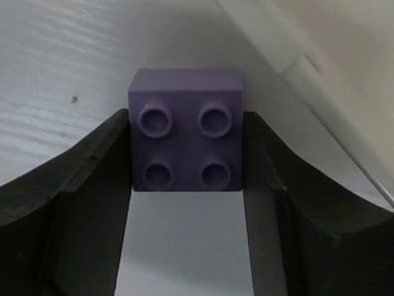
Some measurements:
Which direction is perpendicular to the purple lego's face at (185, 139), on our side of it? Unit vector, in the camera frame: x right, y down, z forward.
x=-0.02, y=0.39, z=-0.92
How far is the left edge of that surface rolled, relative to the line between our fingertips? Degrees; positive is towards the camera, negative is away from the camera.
0
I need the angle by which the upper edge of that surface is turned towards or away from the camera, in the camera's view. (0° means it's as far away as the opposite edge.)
22° towards
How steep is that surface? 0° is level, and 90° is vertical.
4°
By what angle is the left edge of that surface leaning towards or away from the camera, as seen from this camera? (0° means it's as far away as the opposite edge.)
3° away
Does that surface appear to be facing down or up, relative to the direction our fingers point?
up
